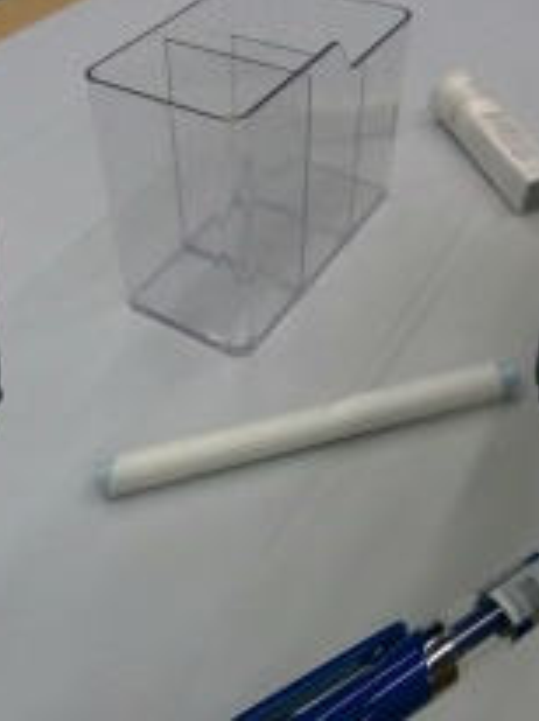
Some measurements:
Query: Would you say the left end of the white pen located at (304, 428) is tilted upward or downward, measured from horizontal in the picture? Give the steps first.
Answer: Ends: left (96, 480); right (519, 373)
Result: Down
